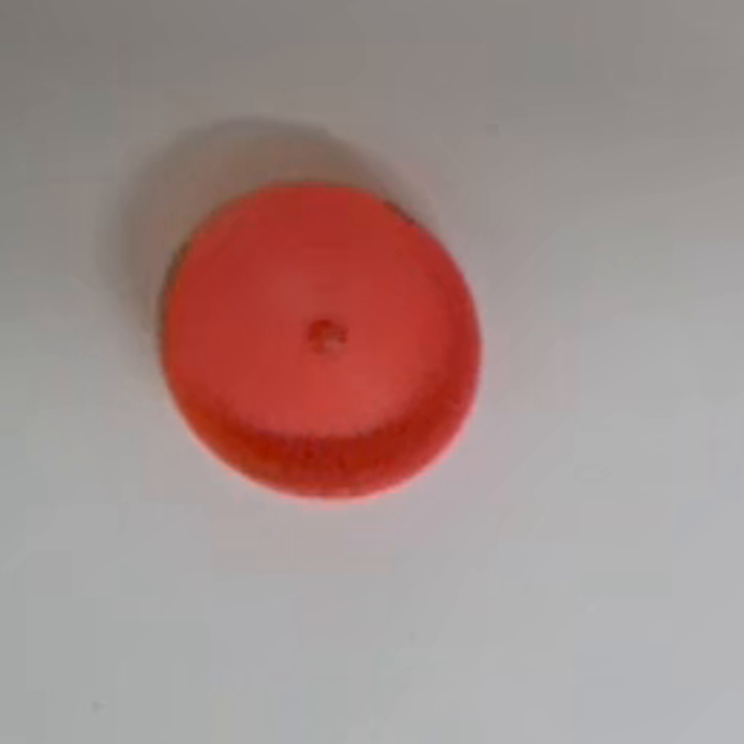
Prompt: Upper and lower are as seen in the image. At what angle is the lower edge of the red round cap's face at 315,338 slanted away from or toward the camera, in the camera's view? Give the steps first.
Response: Normal (right, down, forward): [-0.03, 0.07, -1.00]
Result: 3 deg away from the camera

